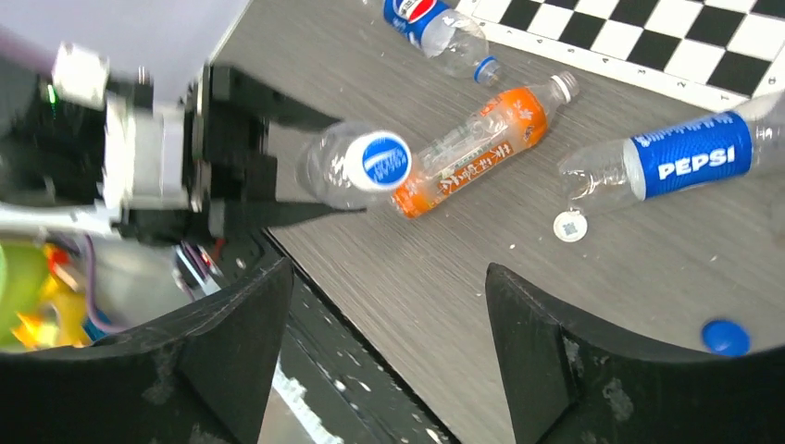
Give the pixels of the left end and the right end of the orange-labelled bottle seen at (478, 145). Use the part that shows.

(395, 206) and (573, 75)

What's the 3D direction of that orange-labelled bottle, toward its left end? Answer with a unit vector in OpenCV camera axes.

x=-0.78, y=0.57, z=0.25

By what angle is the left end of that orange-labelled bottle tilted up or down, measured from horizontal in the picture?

down by 36 deg

